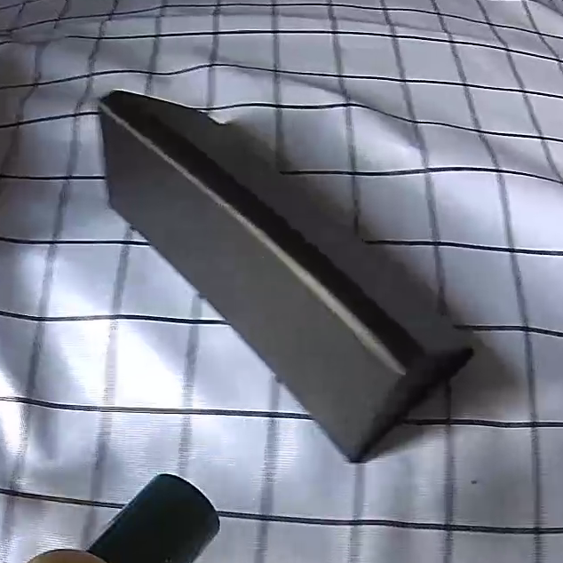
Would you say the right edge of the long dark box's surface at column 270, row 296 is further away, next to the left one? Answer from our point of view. Nope.
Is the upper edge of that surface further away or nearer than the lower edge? Nearer.
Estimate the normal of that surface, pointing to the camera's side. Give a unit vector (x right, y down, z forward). (-0.74, 0.44, -0.51)
